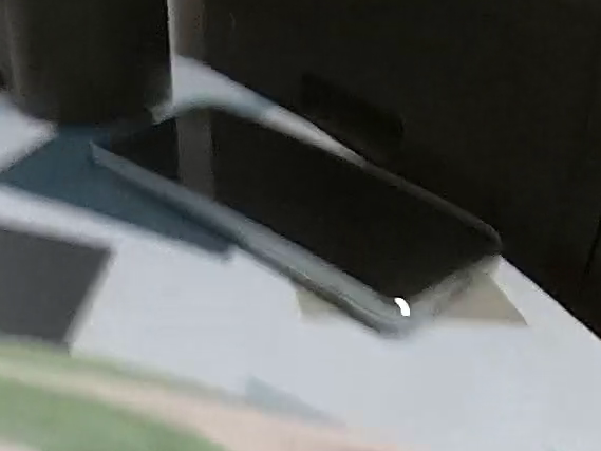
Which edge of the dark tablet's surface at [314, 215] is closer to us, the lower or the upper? lower
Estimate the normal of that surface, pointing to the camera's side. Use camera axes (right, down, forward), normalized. x=0.07, y=-0.84, z=-0.54
